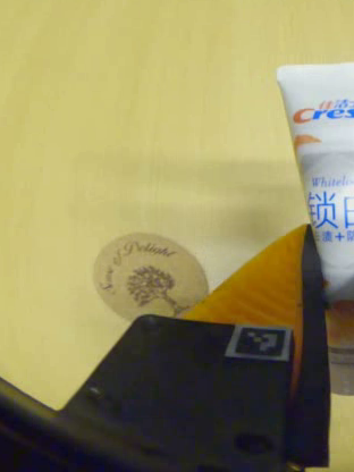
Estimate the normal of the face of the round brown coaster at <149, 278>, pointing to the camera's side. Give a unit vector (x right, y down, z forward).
(-0.14, -0.14, -0.98)
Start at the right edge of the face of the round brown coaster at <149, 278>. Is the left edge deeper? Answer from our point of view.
Yes
